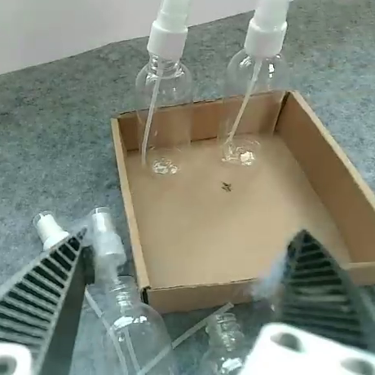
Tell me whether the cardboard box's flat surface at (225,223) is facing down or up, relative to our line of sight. Up.
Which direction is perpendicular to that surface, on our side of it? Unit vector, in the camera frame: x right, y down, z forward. [0.06, -0.63, -0.78]
